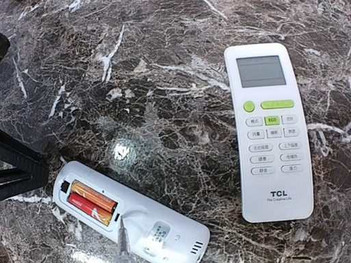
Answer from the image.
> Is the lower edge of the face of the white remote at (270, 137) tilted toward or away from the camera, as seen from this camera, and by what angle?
toward the camera by 13°
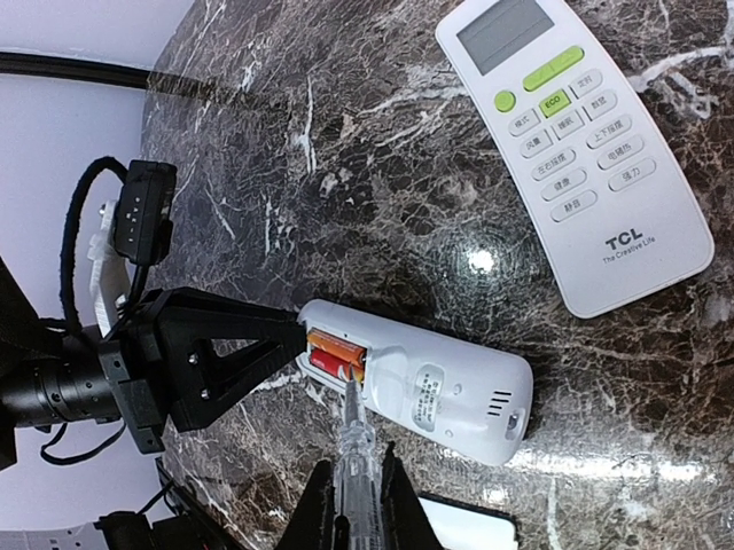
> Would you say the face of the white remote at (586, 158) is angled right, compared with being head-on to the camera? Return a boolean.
false
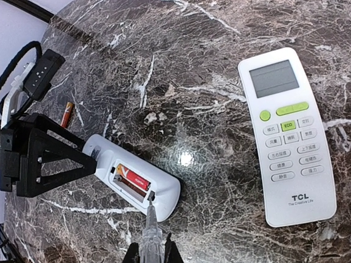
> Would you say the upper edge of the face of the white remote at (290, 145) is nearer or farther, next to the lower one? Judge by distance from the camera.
farther
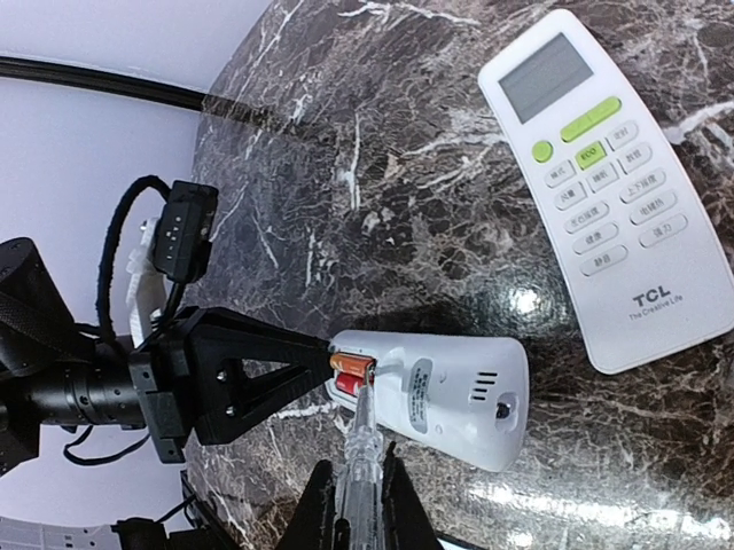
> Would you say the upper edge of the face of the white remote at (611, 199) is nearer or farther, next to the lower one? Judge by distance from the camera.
farther
